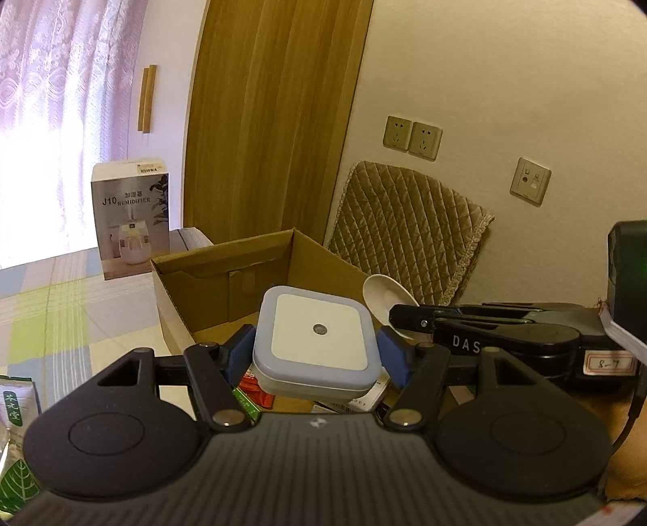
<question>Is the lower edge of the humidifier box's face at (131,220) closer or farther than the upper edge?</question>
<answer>Farther</answer>
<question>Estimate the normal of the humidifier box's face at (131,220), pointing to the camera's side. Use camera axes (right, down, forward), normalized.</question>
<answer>(0.60, 0.48, -0.64)</answer>
